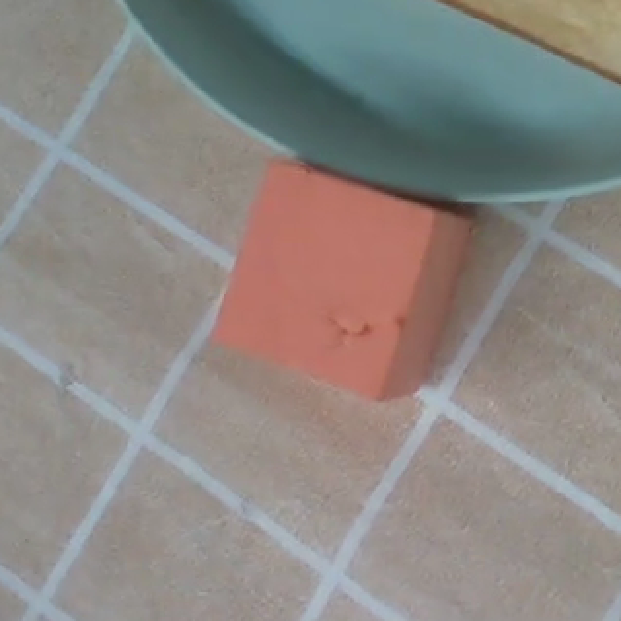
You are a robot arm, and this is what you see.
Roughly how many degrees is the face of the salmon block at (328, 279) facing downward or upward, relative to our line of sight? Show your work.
Normal (right, down, forward): (-0.28, 0.04, -0.96)
Result: 1 deg down
